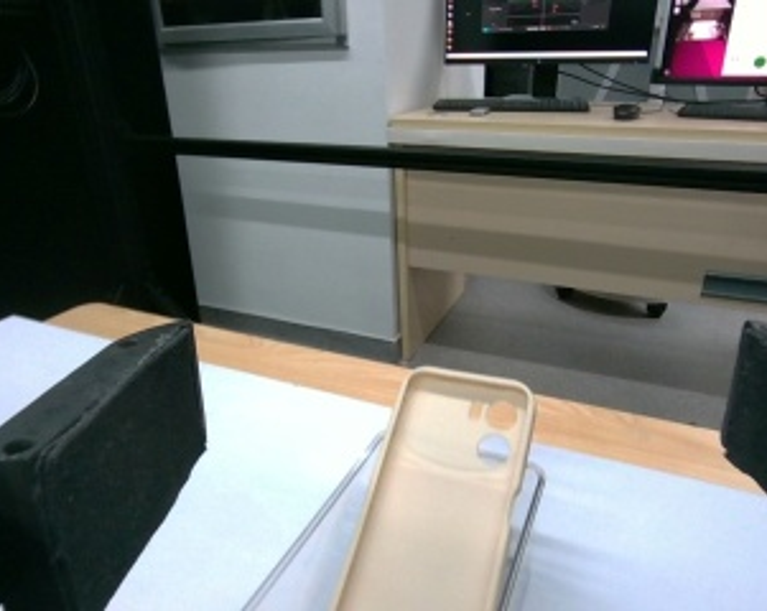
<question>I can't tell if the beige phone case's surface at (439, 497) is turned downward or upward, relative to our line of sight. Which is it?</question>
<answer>Upward</answer>
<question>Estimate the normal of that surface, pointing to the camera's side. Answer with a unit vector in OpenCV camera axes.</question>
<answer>(-0.21, -0.56, -0.80)</answer>
